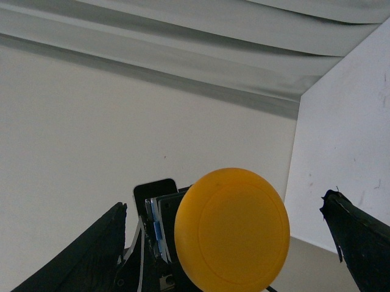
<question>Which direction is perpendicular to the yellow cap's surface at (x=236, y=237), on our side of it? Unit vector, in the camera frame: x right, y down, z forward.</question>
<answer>[0.12, -0.14, -0.98]</answer>
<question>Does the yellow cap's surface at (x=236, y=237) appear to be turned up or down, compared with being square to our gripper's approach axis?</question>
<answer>up</answer>
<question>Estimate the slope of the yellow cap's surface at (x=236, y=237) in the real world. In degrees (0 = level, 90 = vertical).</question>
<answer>86 degrees</answer>
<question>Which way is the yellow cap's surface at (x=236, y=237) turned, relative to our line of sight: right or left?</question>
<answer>right</answer>
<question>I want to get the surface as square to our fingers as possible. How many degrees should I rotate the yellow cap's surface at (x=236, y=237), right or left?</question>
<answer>turn it left by 8 degrees</answer>
